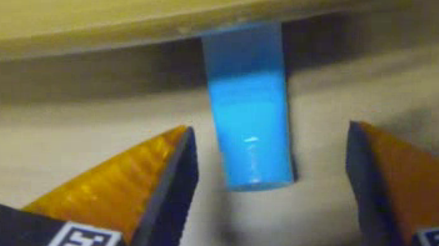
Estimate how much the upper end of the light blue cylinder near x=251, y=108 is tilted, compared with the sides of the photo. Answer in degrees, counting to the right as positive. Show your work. Ends: upper x=242, y=24; lower x=261, y=190
Result: -7
